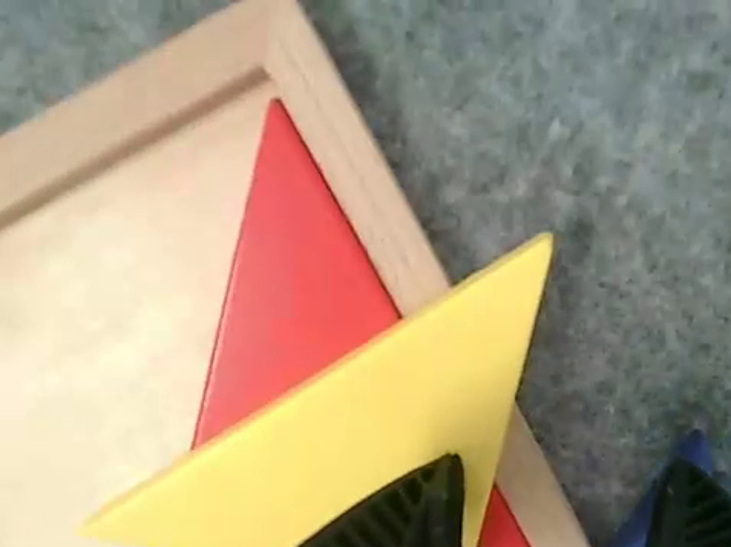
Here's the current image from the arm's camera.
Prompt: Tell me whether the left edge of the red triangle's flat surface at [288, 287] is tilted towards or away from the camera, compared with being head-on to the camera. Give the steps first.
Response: Normal (right, down, forward): x=-0.19, y=0.12, z=-0.98
Result: away from the camera

